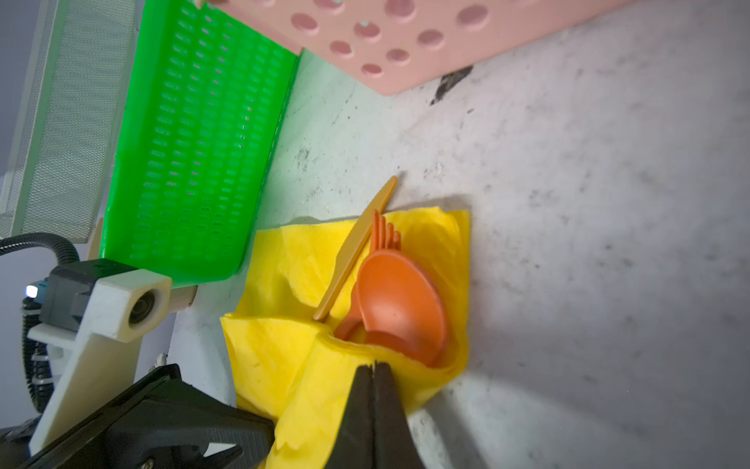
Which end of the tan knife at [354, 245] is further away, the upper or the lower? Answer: Lower.
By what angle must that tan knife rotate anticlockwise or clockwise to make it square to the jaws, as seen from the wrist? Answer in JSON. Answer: {"turn": "anticlockwise", "degrees": 28}
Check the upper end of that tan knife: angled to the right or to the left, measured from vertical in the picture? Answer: Right.
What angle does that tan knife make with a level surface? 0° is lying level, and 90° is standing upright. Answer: 1 degree.
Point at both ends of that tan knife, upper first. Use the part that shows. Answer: [391, 173] and [317, 320]
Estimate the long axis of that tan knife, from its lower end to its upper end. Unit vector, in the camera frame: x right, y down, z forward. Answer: [0.47, -0.84, -0.28]
